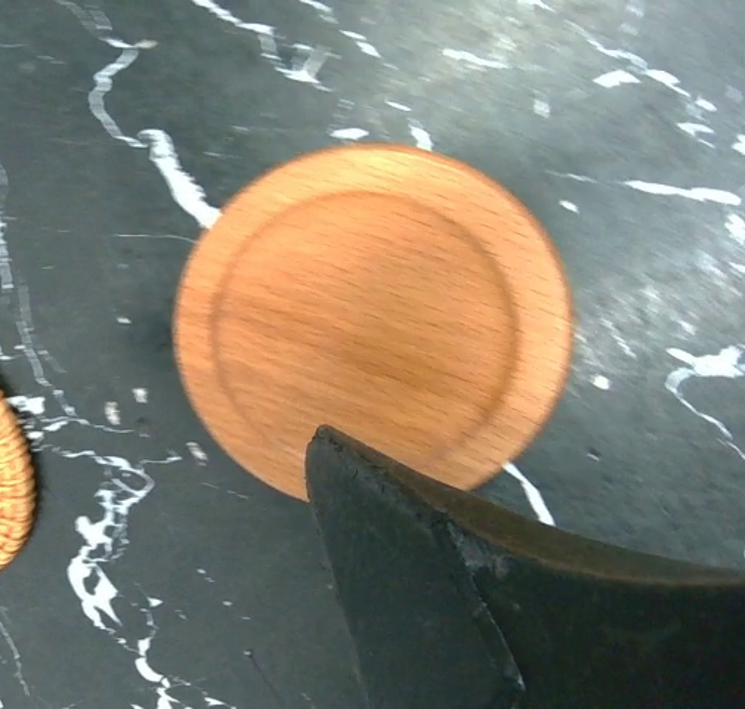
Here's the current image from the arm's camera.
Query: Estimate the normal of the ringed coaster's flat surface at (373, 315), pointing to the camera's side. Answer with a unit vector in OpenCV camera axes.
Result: [-0.07, 0.27, -0.96]
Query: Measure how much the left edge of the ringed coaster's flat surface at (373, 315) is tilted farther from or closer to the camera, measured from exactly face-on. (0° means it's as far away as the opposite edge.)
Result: farther by 4 deg
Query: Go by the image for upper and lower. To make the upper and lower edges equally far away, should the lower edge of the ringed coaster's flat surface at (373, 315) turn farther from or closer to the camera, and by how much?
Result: turn it closer to the camera by 12 deg
